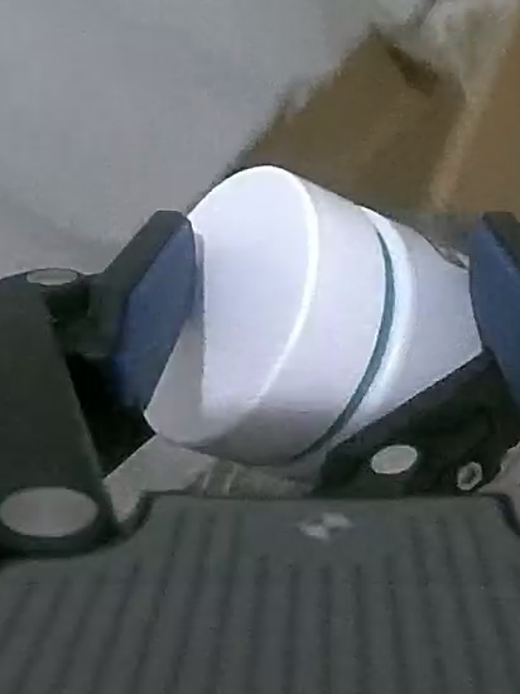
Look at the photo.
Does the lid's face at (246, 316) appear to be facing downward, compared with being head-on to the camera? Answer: No.
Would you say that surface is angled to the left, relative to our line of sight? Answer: Yes.
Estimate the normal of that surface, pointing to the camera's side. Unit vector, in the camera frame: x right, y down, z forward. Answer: [-0.68, -0.22, -0.70]
